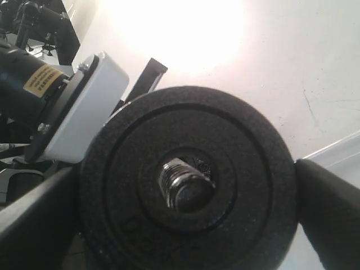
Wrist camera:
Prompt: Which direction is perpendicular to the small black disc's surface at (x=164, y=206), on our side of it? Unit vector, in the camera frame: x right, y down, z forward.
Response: (0.05, -0.17, -0.98)

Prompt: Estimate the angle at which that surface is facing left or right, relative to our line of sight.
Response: 0°

